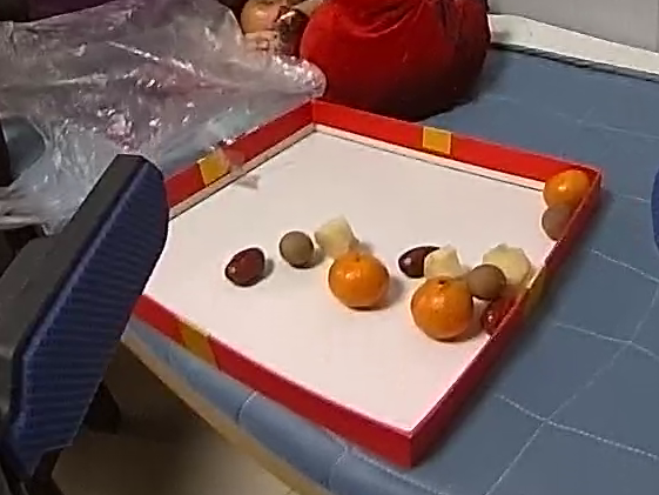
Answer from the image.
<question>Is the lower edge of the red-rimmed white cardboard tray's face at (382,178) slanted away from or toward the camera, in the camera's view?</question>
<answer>Toward.</answer>
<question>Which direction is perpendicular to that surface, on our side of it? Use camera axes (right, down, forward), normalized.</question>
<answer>(-0.09, -0.78, -0.61)</answer>
